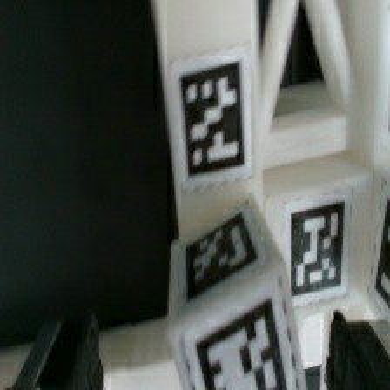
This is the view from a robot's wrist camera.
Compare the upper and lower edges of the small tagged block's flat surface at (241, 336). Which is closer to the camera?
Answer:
the upper edge
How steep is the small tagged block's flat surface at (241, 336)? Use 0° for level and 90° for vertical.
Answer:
3 degrees
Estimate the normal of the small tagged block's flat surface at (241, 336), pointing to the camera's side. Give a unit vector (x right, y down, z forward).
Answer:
x=0.02, y=0.34, z=-0.94
